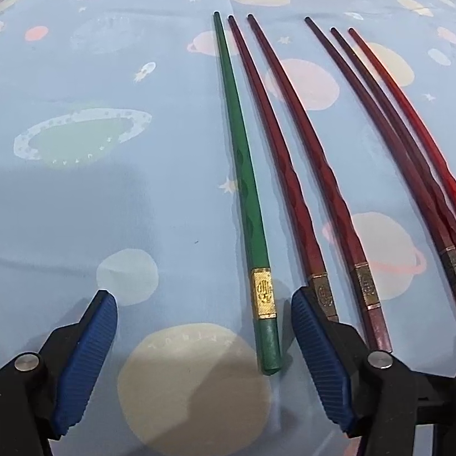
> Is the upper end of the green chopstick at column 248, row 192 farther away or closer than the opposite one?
Farther away.
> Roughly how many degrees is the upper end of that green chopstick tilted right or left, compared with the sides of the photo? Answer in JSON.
{"direction": "left", "degrees": 9}
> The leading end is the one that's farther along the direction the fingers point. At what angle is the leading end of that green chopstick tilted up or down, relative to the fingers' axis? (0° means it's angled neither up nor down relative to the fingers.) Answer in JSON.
{"direction": "up", "degrees": 43}
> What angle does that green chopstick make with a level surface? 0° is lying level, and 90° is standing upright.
1 degree.
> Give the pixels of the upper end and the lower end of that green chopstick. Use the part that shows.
column 215, row 12 and column 271, row 374
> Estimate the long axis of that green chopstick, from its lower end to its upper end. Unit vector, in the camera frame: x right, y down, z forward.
[-0.10, -0.89, 0.45]
